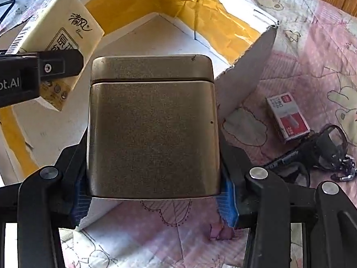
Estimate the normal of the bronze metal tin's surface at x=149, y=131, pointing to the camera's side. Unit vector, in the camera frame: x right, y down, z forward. (0.05, -0.13, -0.99)
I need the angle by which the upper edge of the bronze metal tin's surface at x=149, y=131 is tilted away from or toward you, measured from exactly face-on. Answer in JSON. {"direction": "away", "degrees": 8}
